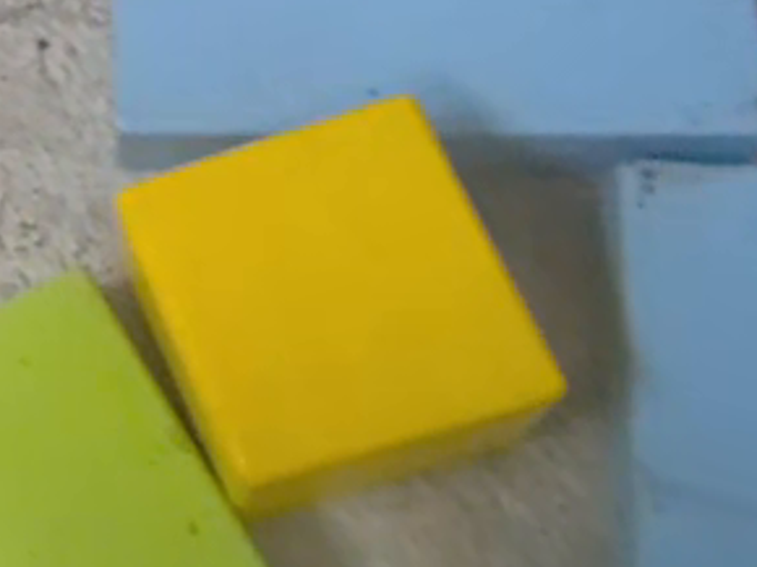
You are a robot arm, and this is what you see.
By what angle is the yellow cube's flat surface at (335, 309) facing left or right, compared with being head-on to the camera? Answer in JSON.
{"direction": "right", "degrees": 4}
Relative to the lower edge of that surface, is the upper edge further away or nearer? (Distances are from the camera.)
further away
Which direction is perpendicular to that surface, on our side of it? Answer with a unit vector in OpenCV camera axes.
[0.08, -0.23, -0.97]
